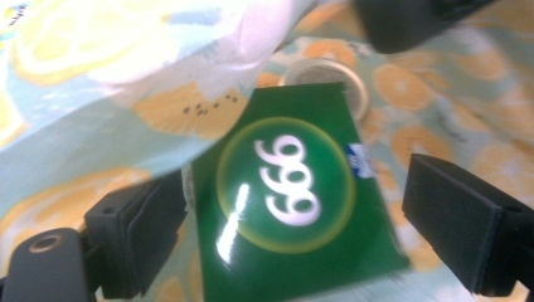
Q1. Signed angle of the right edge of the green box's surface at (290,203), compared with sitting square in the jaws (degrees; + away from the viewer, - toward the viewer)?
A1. 1

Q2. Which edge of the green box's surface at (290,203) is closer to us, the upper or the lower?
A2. Lower

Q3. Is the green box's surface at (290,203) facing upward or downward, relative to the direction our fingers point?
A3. Up

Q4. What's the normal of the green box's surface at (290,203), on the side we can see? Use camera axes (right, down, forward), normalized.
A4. (0.02, -0.41, -0.91)

